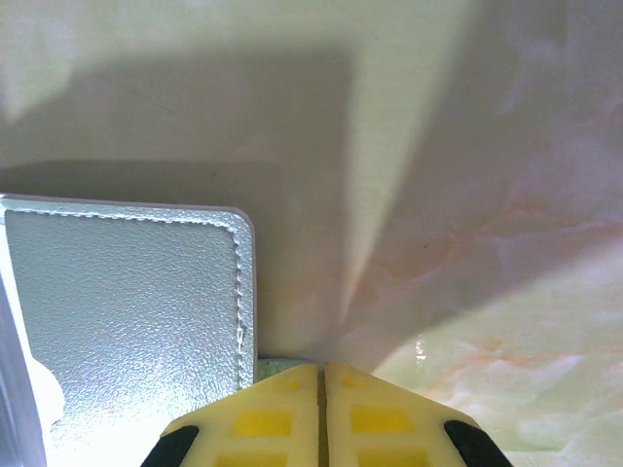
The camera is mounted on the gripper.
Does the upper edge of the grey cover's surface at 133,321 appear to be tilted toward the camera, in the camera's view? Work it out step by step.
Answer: Normal (right, down, forward): x=-0.08, y=0.25, z=-0.97
Result: yes
